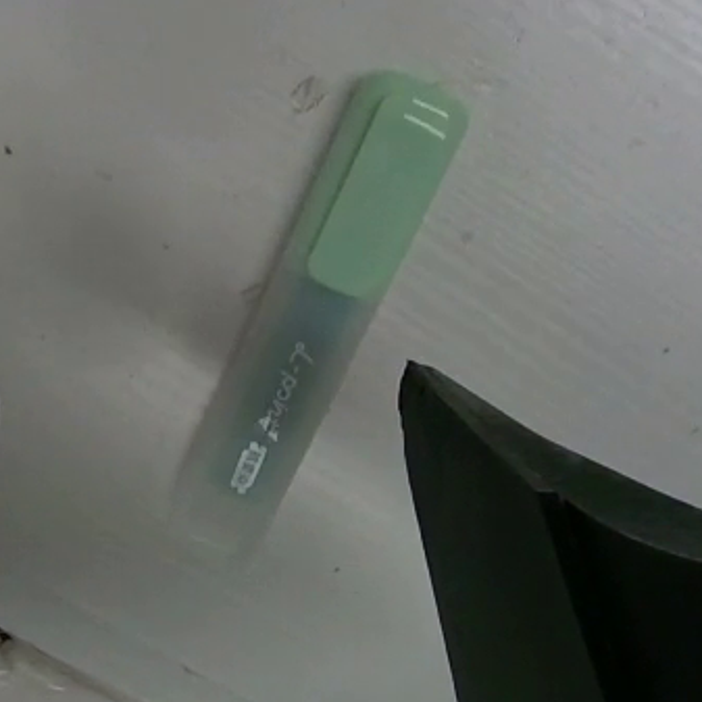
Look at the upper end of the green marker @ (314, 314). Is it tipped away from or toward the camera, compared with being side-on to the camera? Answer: Toward
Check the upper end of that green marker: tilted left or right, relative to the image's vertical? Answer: Right
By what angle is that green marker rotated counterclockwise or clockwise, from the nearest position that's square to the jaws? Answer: Clockwise by 24°
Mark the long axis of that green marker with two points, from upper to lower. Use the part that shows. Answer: (425, 81) and (202, 544)
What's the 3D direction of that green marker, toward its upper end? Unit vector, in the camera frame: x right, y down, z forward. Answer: (0.42, -0.81, -0.41)
